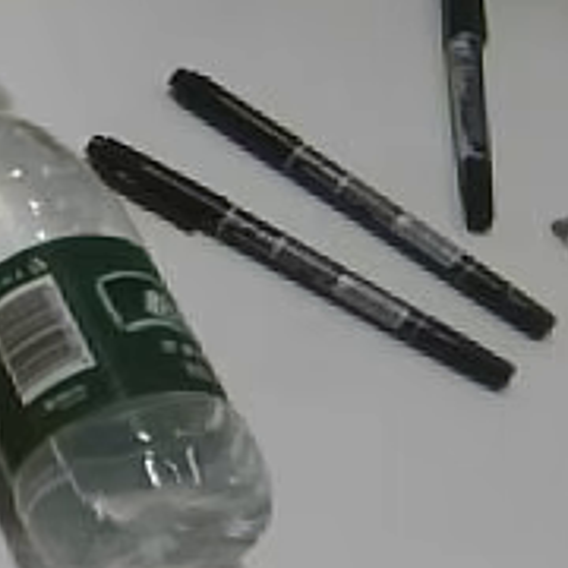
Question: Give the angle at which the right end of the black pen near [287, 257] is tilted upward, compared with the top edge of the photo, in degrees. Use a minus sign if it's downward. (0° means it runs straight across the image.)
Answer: -29

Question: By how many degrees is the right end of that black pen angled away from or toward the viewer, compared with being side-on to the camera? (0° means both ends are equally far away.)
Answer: 4° toward

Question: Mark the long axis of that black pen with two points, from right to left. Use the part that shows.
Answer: [508, 379] and [85, 148]

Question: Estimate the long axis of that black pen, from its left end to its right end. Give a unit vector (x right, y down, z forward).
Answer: x=0.85, y=0.52, z=-0.07

